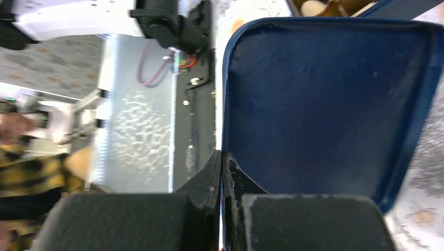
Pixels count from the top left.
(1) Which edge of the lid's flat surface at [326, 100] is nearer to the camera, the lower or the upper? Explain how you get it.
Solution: Normal (right, down, forward): x=0.24, y=0.26, z=-0.94
Result: Upper.
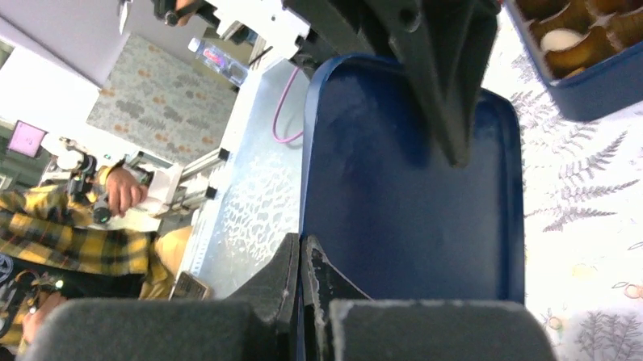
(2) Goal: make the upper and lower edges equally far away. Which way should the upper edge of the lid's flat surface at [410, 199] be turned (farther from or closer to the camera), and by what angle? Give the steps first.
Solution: Normal (right, down, forward): x=0.49, y=-0.08, z=-0.87
Result: Turn it closer to the camera by 3 degrees.
